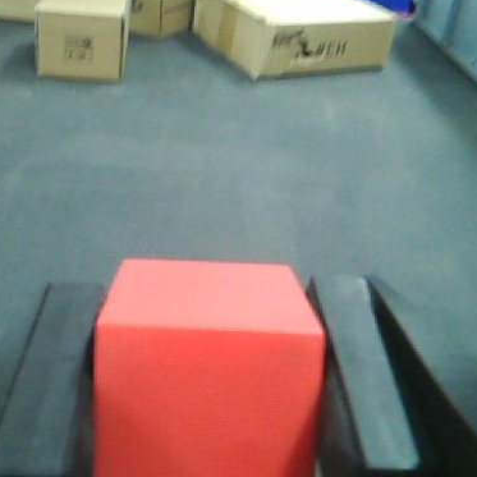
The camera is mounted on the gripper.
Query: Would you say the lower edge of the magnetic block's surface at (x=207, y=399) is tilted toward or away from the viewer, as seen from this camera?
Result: away from the viewer
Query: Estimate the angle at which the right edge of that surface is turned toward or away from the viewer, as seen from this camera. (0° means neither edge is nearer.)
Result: away from the viewer by 1°
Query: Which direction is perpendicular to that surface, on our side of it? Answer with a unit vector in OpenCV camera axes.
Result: [0.06, 0.33, -0.94]
